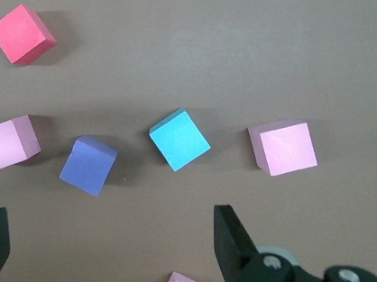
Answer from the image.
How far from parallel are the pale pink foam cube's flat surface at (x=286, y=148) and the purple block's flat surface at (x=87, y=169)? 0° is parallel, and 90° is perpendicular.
1°.
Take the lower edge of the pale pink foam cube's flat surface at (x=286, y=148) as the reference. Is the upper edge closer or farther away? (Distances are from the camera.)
Closer.
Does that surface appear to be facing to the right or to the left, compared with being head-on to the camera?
Right.
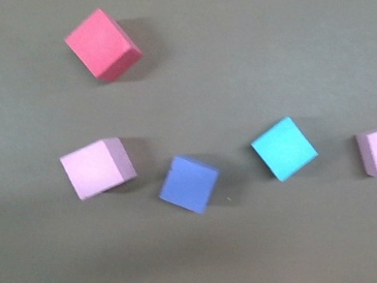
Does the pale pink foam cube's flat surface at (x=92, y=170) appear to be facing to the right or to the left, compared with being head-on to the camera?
Left.
